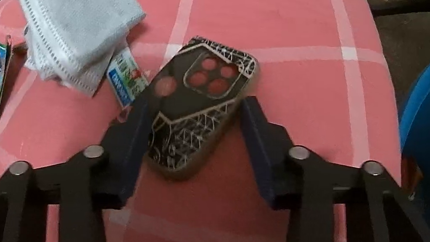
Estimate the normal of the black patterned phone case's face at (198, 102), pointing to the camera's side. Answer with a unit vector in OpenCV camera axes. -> [-0.11, -0.39, -0.91]
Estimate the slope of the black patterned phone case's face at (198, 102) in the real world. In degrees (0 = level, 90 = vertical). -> 1°
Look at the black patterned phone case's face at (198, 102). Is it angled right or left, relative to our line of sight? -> left
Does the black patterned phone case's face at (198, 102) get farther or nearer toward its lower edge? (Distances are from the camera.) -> nearer
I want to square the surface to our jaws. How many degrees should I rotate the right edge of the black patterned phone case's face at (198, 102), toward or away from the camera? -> turn it 11° away from the camera
